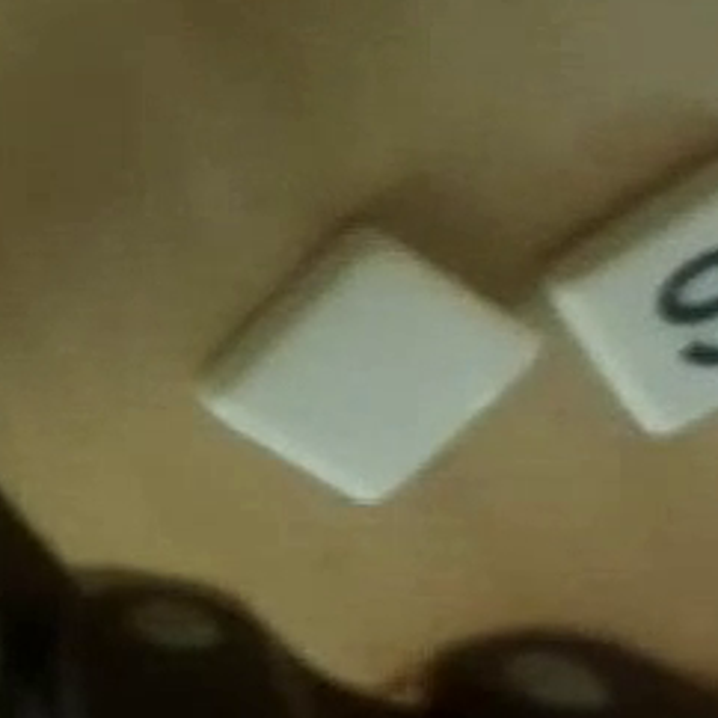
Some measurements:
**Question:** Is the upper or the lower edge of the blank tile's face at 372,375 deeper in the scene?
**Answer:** The lower edge

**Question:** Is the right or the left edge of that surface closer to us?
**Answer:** The left edge

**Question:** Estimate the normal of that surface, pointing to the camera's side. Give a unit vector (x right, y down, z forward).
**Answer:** x=0.40, y=0.50, z=-0.77

